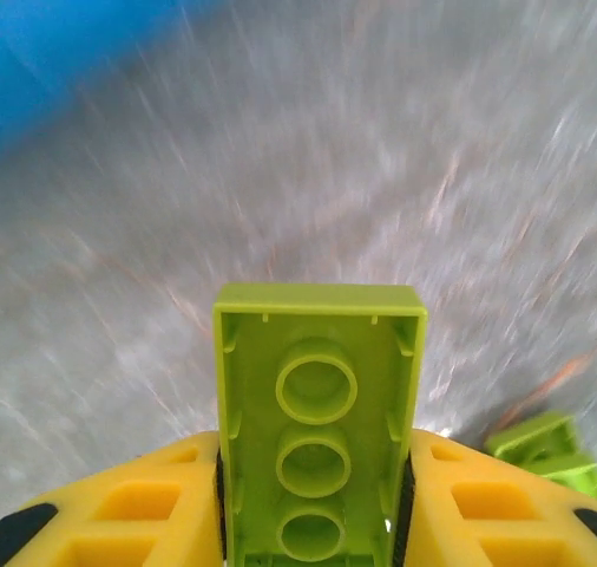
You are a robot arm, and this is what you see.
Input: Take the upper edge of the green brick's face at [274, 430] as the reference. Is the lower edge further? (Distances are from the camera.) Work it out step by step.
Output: Normal (right, down, forward): (0.01, 0.26, -0.97)
Result: Yes.
